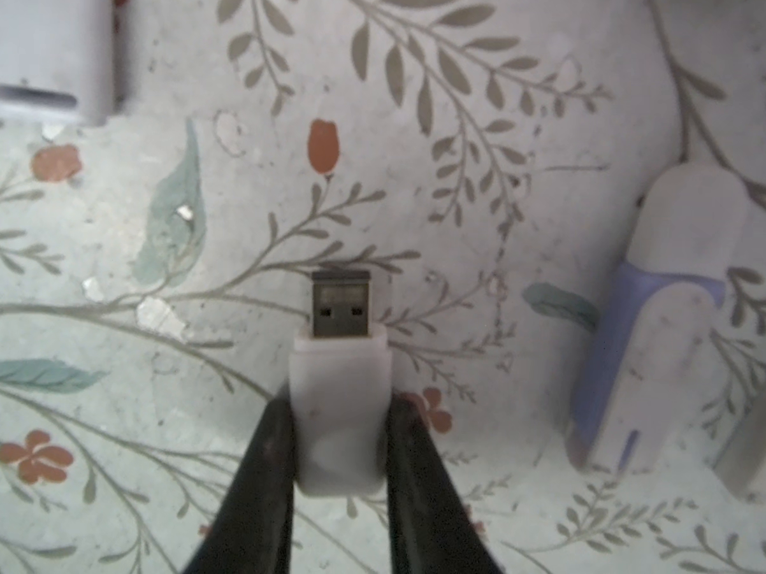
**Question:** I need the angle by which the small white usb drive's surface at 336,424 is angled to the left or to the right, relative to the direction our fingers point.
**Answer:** To the right by 3 degrees.

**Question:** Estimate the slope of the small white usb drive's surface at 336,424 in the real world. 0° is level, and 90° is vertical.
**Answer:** 3 degrees.

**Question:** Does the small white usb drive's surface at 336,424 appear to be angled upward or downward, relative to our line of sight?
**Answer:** Downward.

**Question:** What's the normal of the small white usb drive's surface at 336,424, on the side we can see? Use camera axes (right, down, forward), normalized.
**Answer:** [0.13, 0.44, -0.89]

